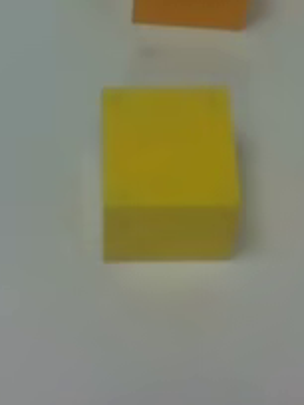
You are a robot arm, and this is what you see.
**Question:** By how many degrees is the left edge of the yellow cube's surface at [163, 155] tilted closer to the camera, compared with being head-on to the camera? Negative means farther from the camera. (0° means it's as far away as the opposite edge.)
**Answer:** 3

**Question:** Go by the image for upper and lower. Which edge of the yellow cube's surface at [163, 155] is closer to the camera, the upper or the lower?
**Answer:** the lower edge

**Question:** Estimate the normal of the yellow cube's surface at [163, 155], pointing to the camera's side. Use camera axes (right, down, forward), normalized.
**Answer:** (0.04, -0.46, -0.89)

